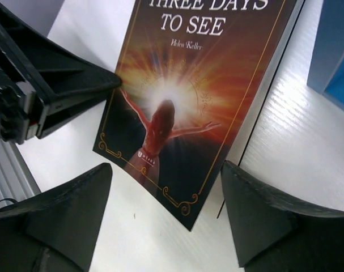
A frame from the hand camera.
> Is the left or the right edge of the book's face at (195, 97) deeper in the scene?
Left.
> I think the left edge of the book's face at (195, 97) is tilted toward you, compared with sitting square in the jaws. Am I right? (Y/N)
N
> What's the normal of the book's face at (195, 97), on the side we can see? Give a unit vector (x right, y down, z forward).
x=-0.53, y=-0.01, z=-0.85
